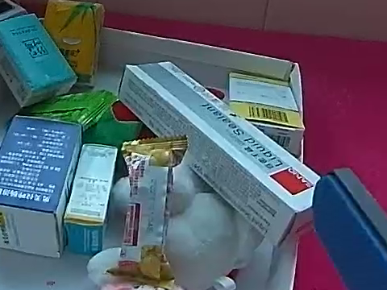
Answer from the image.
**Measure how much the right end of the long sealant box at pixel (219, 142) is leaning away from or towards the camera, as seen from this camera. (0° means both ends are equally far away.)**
32 deg towards.

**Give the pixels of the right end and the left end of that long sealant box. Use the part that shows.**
(308, 222) and (130, 61)

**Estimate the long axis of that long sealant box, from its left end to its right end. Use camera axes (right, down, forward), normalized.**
[0.61, 0.59, -0.53]

